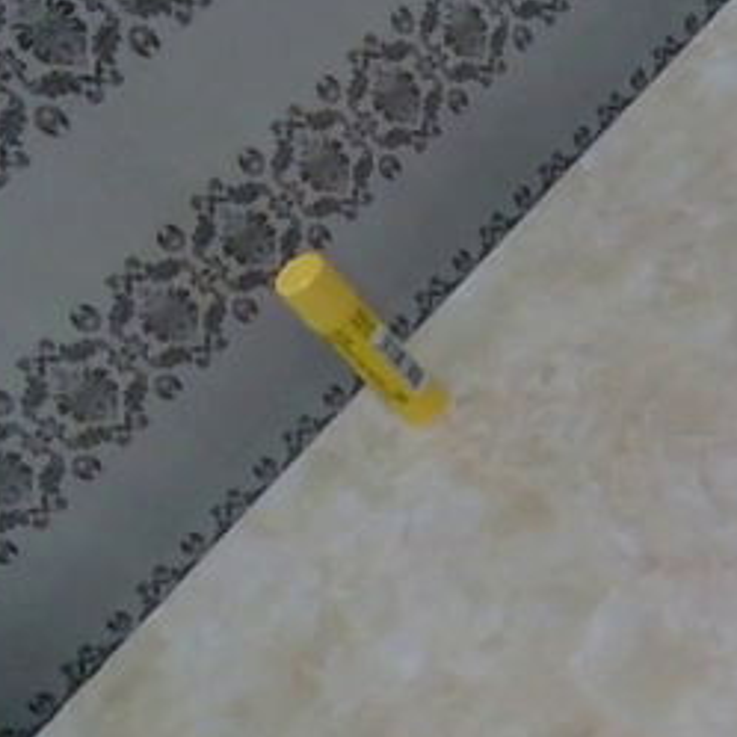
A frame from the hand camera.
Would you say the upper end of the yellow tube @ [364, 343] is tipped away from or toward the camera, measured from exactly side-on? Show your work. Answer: Ends: upper [288, 263]; lower [436, 419]
Axis, lower to upper (right, down, forward): [-0.57, -0.62, -0.54]
Result: toward
